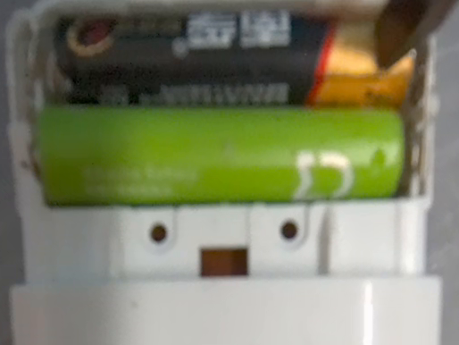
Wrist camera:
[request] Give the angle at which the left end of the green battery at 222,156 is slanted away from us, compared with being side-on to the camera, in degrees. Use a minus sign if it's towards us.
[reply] 0
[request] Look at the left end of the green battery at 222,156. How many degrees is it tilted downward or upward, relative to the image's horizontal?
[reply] 0°
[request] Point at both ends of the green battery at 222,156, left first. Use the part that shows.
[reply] 36,156 and 405,156
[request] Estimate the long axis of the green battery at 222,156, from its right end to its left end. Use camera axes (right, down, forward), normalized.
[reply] [-1.00, 0.01, -0.02]
